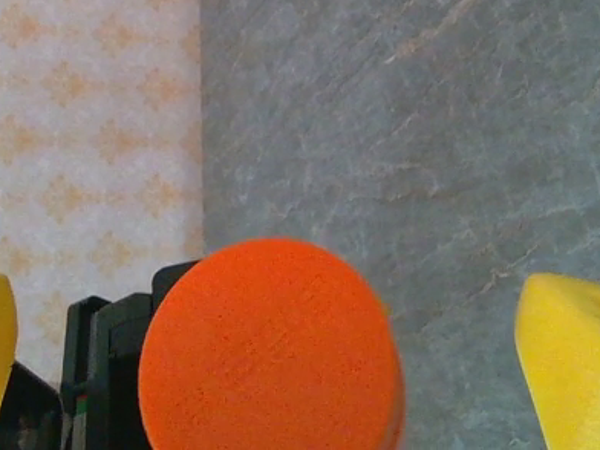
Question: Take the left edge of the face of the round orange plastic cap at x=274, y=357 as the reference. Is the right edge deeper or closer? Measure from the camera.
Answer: closer

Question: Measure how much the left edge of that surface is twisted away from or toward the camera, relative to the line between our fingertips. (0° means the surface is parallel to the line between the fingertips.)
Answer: away from the camera by 9°

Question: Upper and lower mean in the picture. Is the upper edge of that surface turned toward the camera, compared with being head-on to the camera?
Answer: no

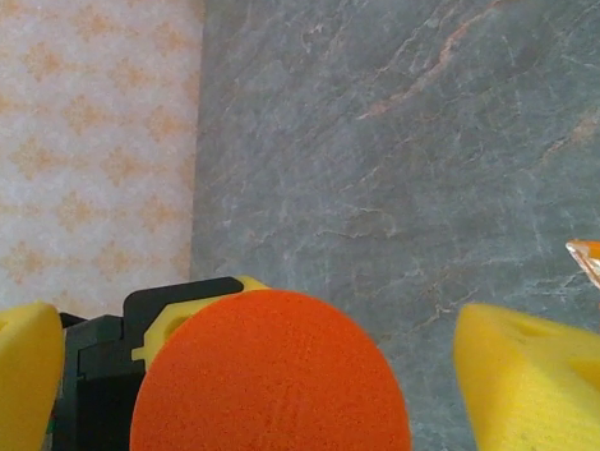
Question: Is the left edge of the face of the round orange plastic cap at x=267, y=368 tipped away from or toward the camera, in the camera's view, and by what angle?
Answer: toward the camera by 6°

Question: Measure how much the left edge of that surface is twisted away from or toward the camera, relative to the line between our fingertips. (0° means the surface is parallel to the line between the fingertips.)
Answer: toward the camera by 5°

